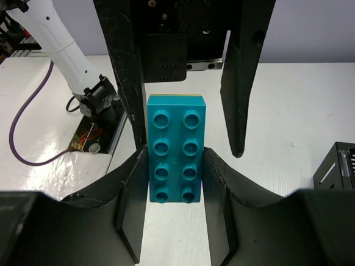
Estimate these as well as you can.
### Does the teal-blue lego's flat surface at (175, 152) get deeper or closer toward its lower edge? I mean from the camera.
Deeper.

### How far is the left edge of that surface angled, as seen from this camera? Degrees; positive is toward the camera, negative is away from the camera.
0

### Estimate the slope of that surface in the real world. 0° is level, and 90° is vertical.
56°.

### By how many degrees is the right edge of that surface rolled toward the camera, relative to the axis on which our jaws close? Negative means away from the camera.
-1

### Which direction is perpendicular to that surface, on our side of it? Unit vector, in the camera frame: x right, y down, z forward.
x=0.00, y=0.34, z=-0.94

